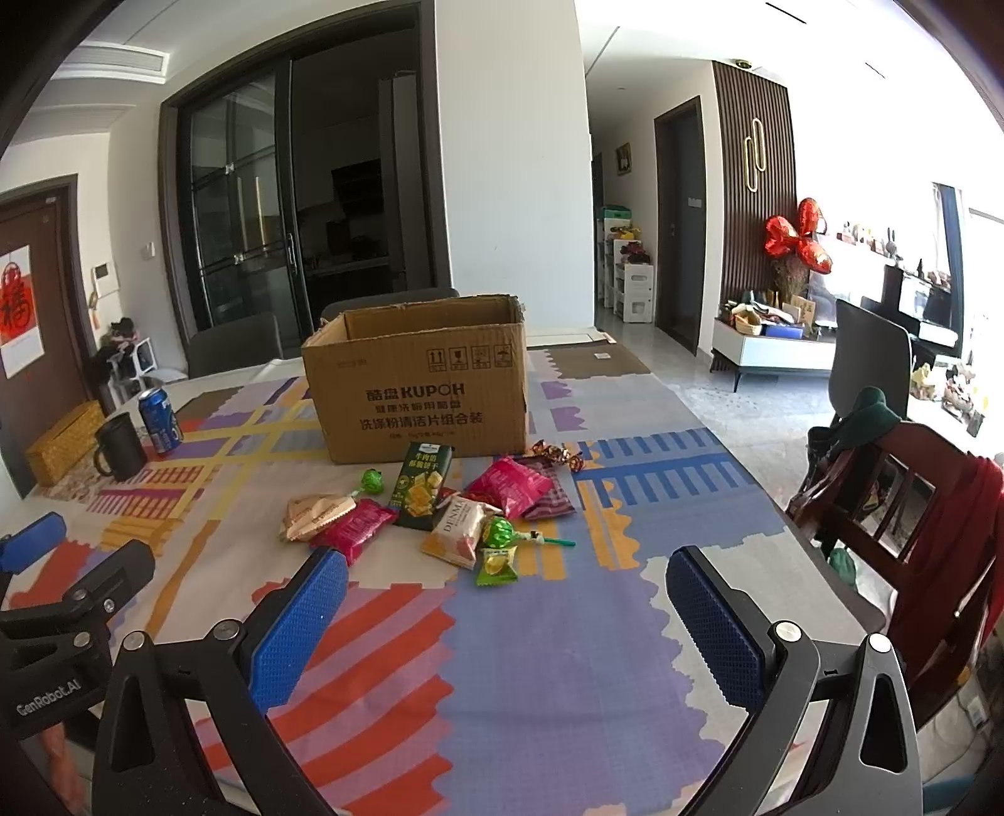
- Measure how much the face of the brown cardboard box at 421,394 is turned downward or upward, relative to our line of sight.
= Downward by 28°.
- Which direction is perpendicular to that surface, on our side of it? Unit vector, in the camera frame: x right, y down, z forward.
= (0.03, 0.49, -0.87)
